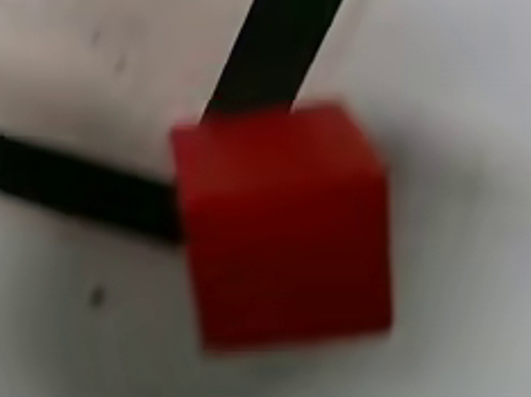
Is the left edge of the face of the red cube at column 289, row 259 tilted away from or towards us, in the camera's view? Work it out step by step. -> Normal (right, down, forward): x=0.15, y=0.39, z=-0.91
Result: Towards
